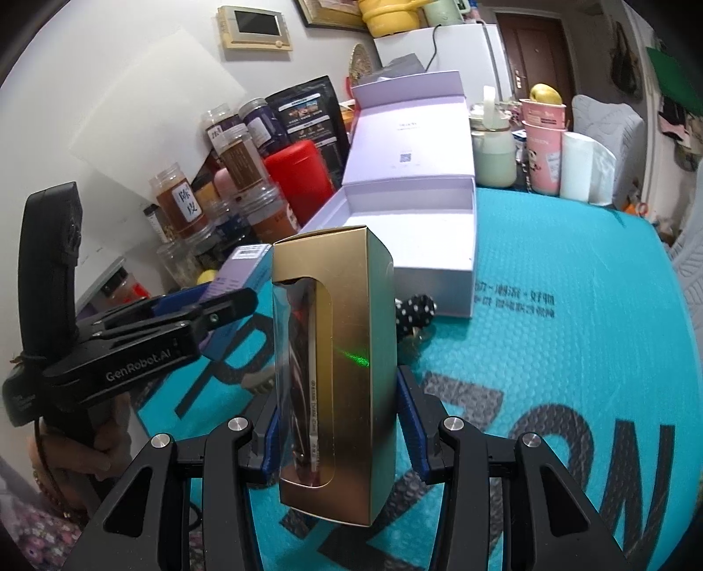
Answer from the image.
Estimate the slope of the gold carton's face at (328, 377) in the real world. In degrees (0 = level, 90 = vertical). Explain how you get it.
Normal (right, down, forward): [-0.23, -0.21, -0.95]
Up: [-0.27, -0.72, -0.63]
Result: 35°
